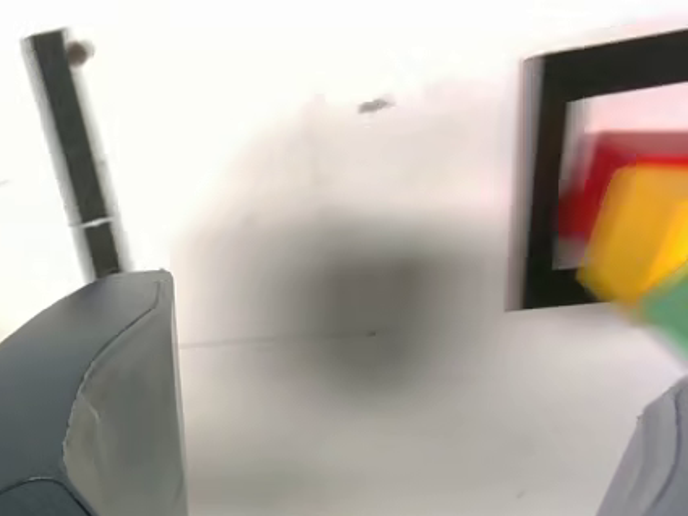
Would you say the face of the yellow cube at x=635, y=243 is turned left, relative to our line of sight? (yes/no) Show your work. Normal (right, down, forward): [-0.99, -0.09, -0.12]
Result: yes
